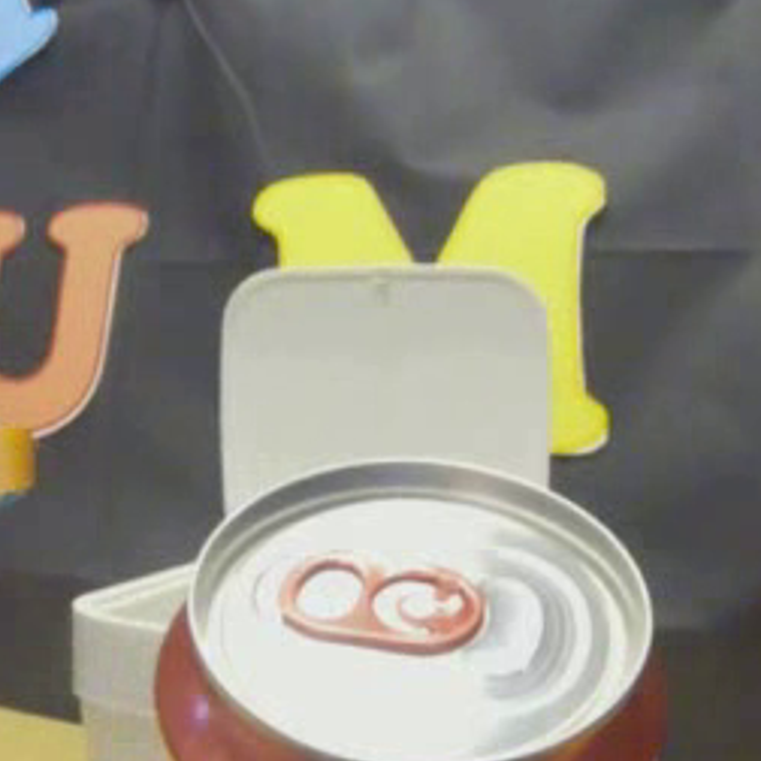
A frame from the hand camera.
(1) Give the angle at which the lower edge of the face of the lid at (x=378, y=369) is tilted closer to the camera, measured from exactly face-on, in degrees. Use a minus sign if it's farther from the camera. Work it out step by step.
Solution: Normal (right, down, forward): x=-0.26, y=0.03, z=-0.96
Result: -1
